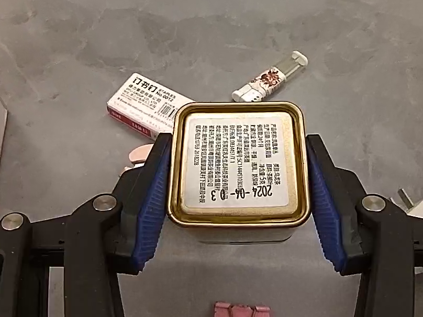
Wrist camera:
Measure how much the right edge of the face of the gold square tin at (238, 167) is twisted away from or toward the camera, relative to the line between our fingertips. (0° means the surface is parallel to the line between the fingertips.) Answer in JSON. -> {"direction": "toward", "degrees": 1}
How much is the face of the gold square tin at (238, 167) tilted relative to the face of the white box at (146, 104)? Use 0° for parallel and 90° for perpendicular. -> 6 degrees.
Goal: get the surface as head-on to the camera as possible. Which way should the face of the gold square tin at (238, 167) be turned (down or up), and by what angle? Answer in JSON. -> {"turn": "down", "degrees": 24}
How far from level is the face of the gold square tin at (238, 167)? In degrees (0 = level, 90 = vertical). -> 8 degrees.
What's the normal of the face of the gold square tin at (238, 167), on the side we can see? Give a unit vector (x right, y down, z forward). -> (-0.08, -0.42, -0.90)
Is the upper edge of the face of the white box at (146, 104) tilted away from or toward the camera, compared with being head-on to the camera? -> Away.
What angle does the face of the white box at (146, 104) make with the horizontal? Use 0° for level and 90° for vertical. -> 2 degrees.
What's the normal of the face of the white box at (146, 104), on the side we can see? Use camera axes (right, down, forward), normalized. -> (0.03, -0.44, -0.90)
